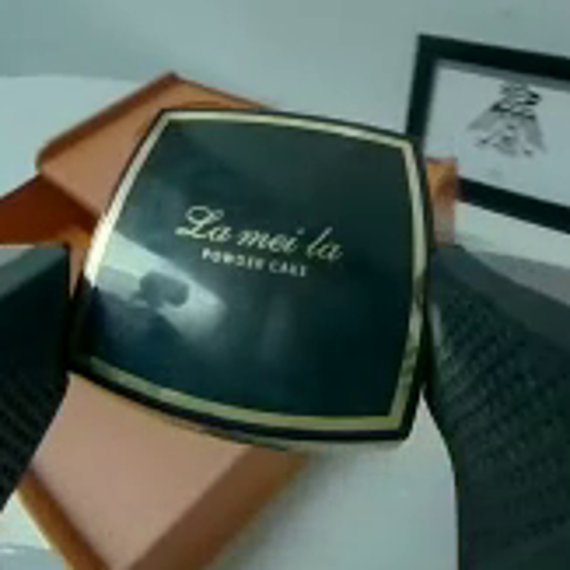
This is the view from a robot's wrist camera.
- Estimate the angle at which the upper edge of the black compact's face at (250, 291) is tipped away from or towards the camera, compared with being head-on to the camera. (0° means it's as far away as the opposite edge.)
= 12 degrees away
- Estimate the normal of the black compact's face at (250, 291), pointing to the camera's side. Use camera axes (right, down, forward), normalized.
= x=0.04, y=-0.22, z=-0.98
